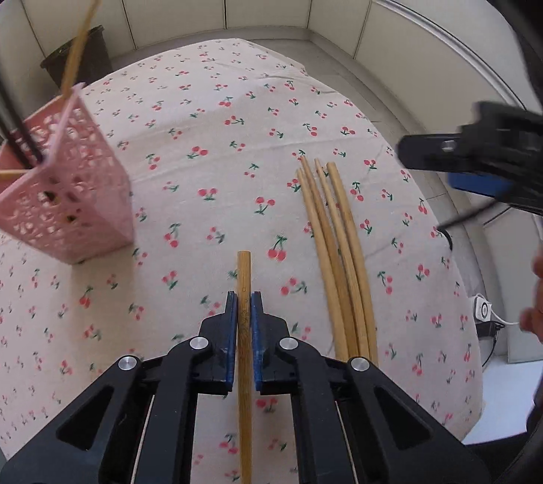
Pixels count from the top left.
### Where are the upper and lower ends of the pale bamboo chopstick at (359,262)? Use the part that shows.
(329,162) and (374,365)

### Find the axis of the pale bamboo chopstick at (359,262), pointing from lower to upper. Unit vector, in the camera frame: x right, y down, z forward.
x=-0.15, y=-0.94, z=0.31

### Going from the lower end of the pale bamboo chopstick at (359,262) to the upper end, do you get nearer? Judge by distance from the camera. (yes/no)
No.

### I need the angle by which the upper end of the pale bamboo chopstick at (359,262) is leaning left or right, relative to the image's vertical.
Left by 12°.

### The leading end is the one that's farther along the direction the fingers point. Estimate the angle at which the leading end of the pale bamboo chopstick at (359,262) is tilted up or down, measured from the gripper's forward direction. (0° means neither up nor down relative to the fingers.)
Up by 56°.

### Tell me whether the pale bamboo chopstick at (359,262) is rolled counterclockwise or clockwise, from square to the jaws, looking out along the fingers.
Counterclockwise.

